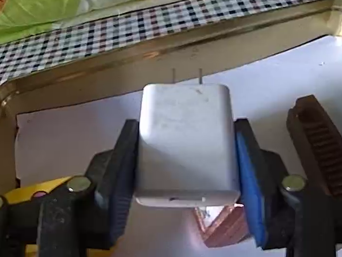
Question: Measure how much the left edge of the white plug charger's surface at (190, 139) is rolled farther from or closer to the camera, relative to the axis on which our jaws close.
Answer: Farther from the camera by 1 degree

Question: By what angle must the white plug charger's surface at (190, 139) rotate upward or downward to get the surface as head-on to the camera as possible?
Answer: Turn it downward by 23 degrees

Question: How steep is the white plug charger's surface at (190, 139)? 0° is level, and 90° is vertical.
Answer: 16 degrees

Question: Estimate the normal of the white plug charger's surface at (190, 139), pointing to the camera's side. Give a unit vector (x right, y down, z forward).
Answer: [-0.04, -0.42, -0.91]

